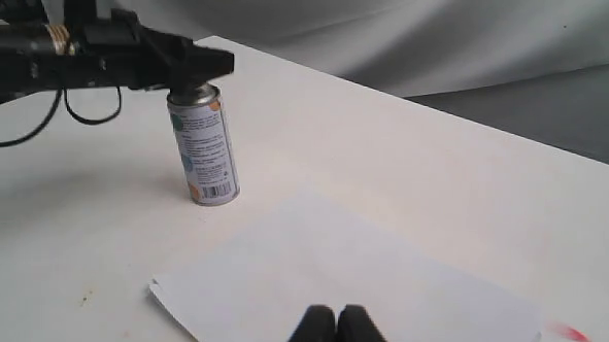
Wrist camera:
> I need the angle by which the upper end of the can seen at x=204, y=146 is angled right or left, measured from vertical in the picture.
10 degrees left.
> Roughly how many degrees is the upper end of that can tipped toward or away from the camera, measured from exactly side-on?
26 degrees toward the camera.
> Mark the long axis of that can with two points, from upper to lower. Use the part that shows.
x=193, y=85 and x=215, y=205
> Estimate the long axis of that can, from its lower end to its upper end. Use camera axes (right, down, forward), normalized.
x=-0.04, y=-0.87, z=-0.50
